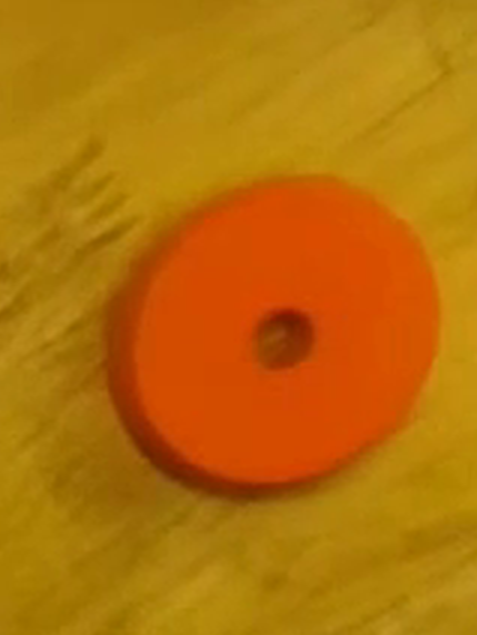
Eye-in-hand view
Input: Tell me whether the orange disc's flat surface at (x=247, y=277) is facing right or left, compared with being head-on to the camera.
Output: Right
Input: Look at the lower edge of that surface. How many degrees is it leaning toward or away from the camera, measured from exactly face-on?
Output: 0°
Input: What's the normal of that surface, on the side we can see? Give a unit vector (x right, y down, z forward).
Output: [0.30, 0.02, -0.95]
